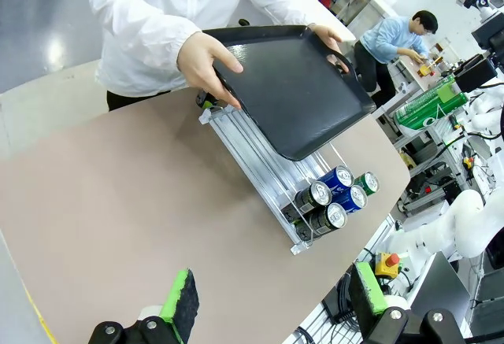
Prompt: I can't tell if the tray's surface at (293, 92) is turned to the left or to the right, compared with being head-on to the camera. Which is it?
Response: right

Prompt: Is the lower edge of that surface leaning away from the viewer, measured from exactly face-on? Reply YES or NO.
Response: NO

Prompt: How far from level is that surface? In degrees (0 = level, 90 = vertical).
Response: 1°

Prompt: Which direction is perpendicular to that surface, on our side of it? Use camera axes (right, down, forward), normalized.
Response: (0.44, -0.42, -0.79)

